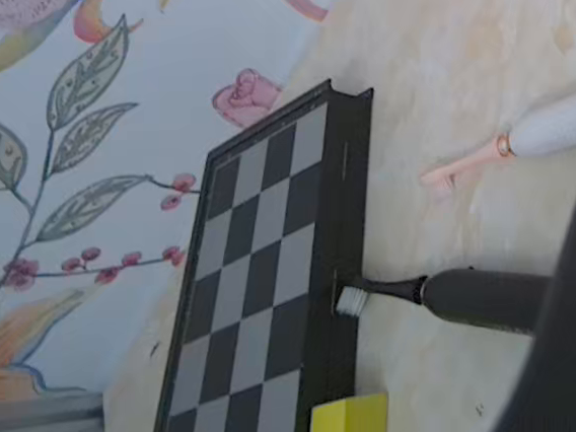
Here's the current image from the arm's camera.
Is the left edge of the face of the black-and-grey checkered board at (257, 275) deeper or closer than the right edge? deeper
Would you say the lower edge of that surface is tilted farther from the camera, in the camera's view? no
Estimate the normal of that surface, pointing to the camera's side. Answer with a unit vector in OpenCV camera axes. x=-0.86, y=-0.14, z=-0.50
